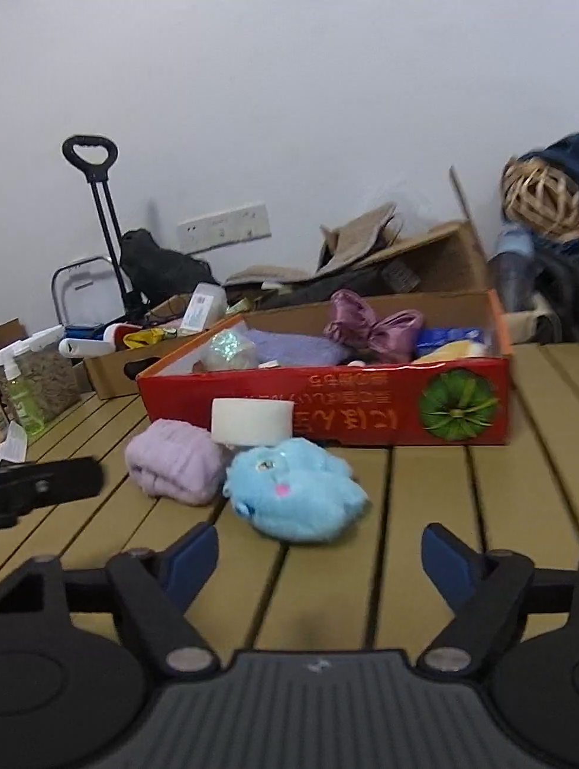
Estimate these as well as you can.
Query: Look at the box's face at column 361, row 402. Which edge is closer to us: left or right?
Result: The right edge
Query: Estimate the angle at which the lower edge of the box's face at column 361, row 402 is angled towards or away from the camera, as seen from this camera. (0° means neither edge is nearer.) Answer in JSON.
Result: {"direction": "away", "degrees": 29}
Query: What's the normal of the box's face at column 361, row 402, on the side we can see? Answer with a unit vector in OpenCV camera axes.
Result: [-0.35, 0.44, -0.83]
